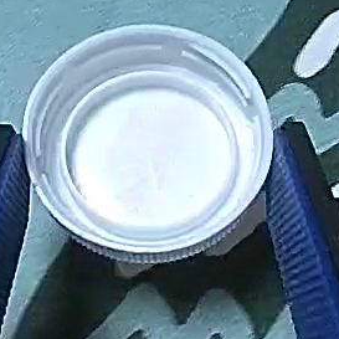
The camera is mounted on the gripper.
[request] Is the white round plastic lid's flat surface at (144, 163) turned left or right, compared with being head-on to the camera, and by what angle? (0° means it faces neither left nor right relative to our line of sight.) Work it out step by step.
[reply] Normal (right, down, forward): (-0.04, -0.28, -0.96)
Result: 4 deg left
